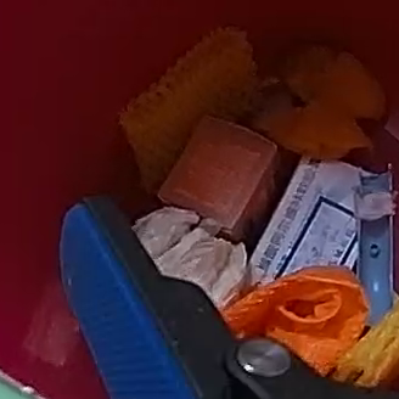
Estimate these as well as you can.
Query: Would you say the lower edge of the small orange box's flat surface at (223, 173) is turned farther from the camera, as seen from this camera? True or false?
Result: False
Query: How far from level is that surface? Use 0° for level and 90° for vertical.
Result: 2 degrees
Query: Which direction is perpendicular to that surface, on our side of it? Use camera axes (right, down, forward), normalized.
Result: x=-0.13, y=-0.37, z=-0.92
